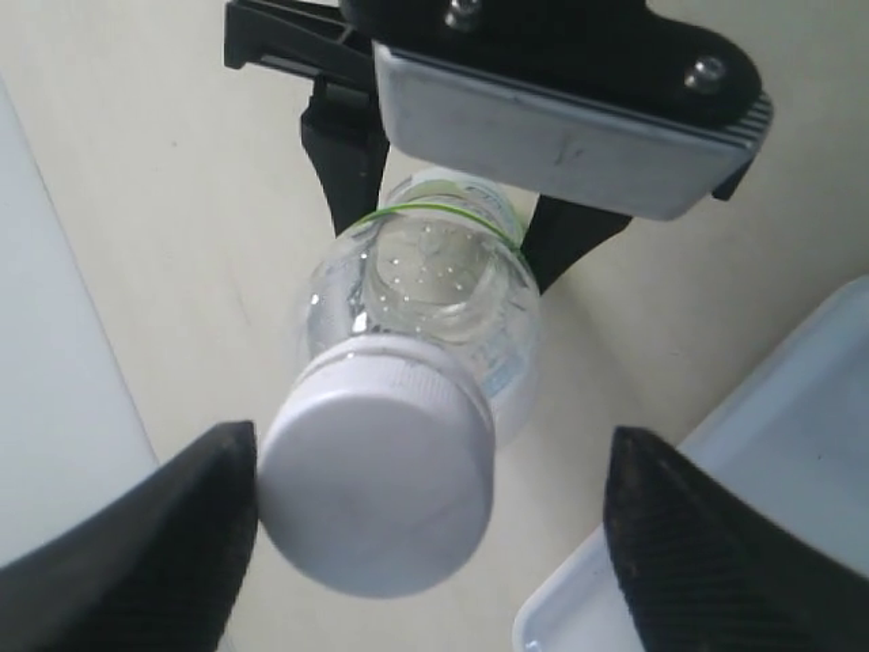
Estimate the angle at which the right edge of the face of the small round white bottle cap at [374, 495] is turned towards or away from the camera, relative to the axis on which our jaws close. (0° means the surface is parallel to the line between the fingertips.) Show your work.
Normal (right, down, forward): [-0.09, 0.30, -0.95]
Line between the fingertips: [1.00, 0.00, 0.01]
Result: 6° towards
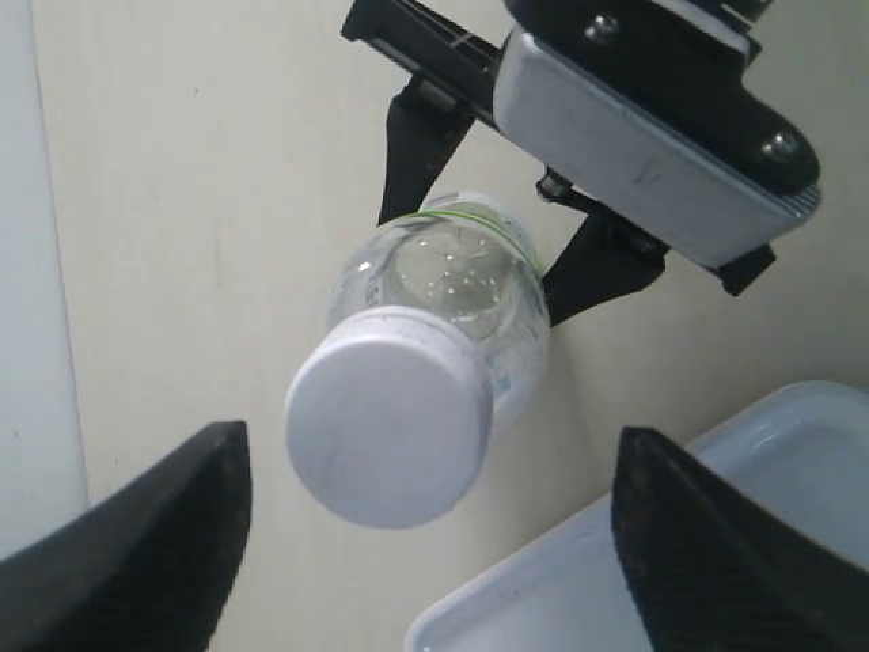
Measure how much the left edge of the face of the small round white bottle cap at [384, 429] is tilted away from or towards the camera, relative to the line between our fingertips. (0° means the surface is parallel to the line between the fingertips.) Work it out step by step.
Normal (right, down, forward): [-0.16, 0.20, -0.97]
Line between the fingertips: [1.00, 0.00, 0.01]
Result: 10° away
